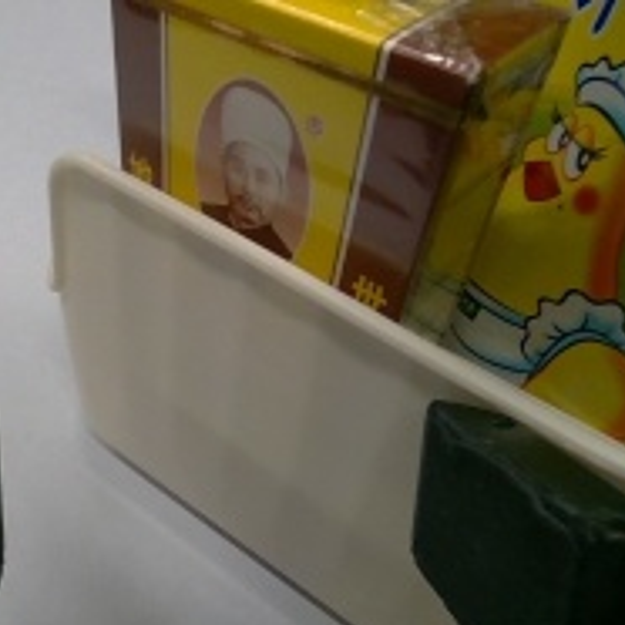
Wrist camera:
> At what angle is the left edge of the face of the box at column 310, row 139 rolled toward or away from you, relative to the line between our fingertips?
40 deg away
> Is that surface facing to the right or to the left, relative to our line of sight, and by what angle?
32 deg left
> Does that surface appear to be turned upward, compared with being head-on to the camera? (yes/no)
No
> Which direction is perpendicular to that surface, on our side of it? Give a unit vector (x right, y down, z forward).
x=-0.51, y=0.48, z=-0.71
